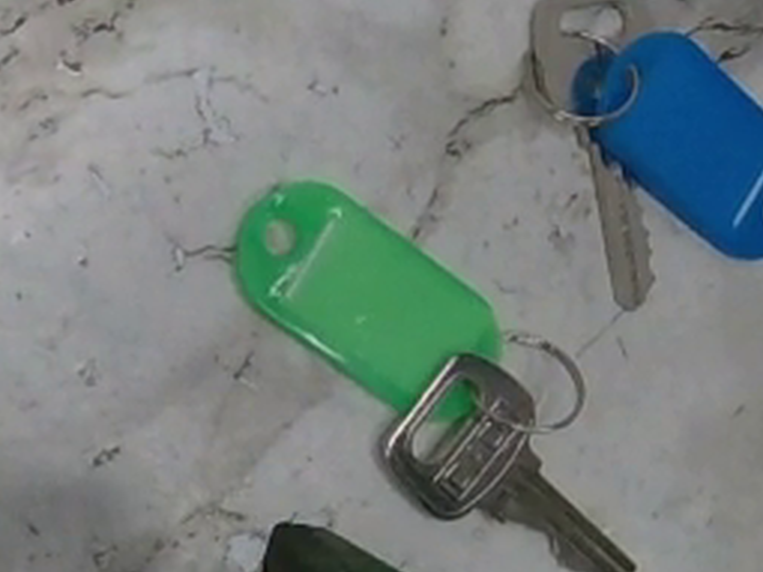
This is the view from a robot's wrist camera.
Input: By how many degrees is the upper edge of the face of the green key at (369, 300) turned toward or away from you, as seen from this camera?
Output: 2 degrees away
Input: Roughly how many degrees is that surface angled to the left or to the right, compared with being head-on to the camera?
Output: 30 degrees right
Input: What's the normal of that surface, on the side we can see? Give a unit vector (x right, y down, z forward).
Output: x=0.51, y=-0.04, z=-0.86
